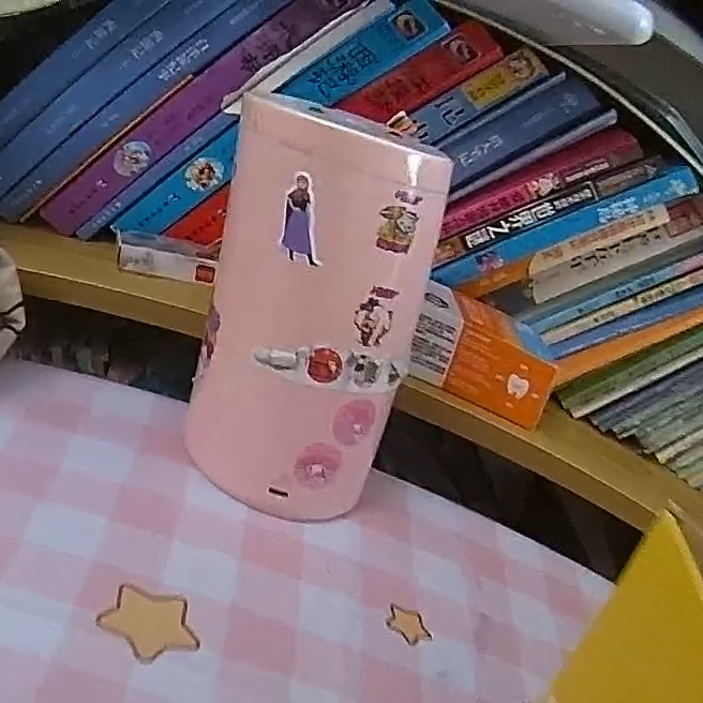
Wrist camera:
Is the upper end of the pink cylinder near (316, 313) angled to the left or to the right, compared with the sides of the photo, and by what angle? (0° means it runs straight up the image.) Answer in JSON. {"direction": "right", "degrees": 13}
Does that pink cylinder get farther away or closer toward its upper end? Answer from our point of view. Closer
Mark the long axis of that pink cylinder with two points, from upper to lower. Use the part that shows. (351, 115) and (262, 510)
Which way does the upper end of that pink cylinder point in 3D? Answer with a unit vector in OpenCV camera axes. (0.30, -0.89, -0.34)
